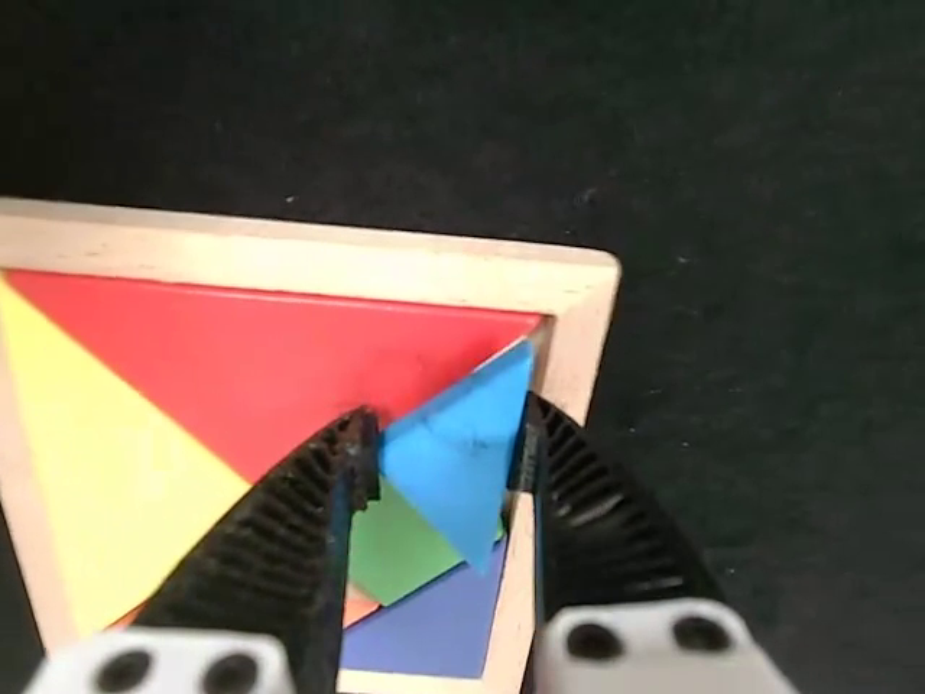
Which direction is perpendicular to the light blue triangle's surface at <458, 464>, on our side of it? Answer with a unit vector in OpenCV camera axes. [0.05, 0.38, -0.92]
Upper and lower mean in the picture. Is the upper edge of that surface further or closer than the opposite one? closer
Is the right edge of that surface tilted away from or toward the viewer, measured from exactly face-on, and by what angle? away by 3 deg
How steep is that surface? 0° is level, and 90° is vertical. 7 deg
